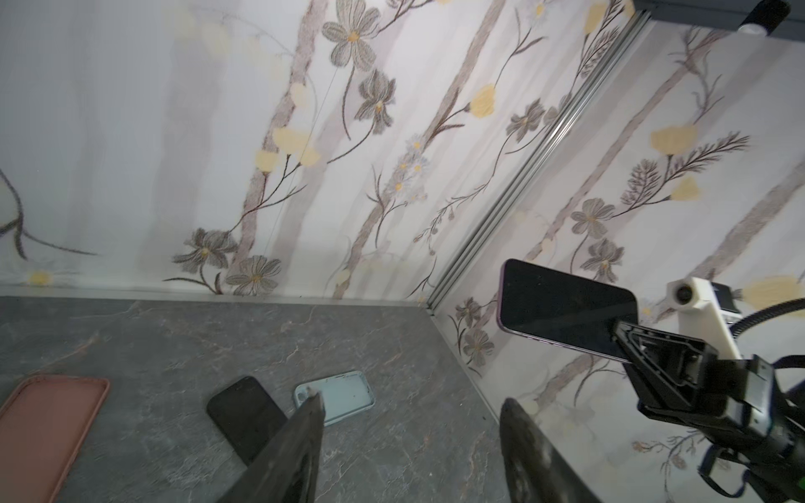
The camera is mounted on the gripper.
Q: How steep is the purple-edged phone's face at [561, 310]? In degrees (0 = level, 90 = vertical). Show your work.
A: Normal (right, down, forward): x=0.10, y=-0.35, z=-0.93
Up: x=0.51, y=-0.77, z=-0.38
Result: 47 degrees
